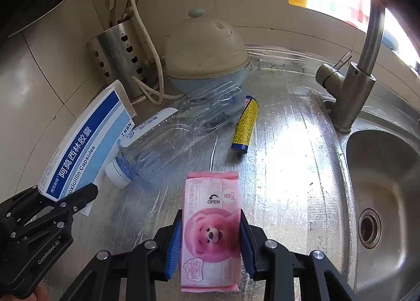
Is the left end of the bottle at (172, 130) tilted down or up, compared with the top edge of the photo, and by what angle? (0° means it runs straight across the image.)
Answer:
Down by 35°.
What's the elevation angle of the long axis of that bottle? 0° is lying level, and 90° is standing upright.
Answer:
5°.
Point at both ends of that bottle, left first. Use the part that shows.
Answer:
(109, 179) and (240, 89)
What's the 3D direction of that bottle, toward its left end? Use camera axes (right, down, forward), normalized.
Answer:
x=-0.81, y=0.56, z=-0.17
